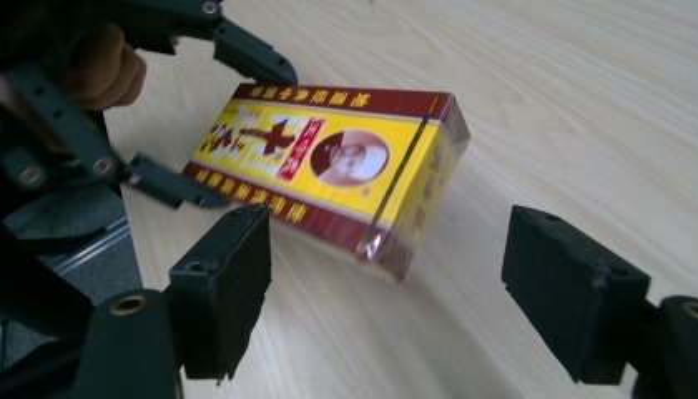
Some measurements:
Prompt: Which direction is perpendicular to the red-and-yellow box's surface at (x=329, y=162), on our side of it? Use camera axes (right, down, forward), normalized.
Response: x=-0.47, y=-0.44, z=-0.76

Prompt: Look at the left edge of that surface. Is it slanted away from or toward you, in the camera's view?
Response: away from me

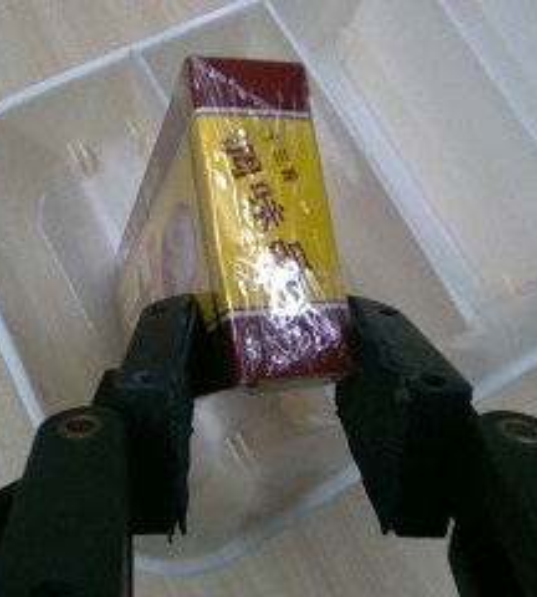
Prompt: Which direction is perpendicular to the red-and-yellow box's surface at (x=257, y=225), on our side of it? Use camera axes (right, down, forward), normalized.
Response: x=0.27, y=-0.18, z=-0.95

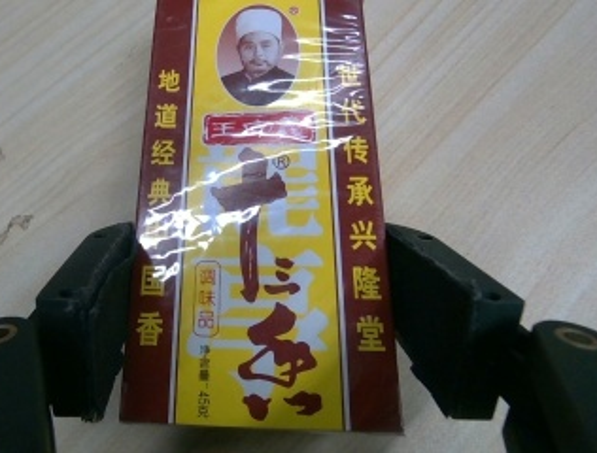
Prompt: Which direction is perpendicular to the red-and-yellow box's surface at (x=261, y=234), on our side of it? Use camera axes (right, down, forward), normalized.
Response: x=0.13, y=-0.30, z=-0.95

